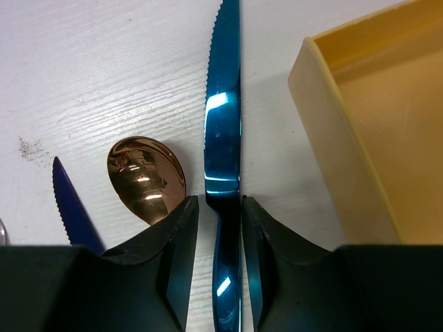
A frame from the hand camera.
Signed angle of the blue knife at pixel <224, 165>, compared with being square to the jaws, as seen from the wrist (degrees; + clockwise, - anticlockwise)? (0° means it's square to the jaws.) 0
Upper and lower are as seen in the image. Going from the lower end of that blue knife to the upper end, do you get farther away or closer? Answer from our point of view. closer
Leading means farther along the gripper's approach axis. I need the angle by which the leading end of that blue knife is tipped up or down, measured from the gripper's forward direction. 48 degrees up
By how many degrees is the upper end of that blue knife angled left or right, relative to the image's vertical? 1 degree left
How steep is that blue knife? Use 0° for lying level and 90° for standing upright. 1 degree
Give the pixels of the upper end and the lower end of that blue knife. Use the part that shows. <222, 0> and <226, 331>
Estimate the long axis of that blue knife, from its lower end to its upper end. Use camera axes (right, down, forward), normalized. (-0.01, -0.99, -0.12)
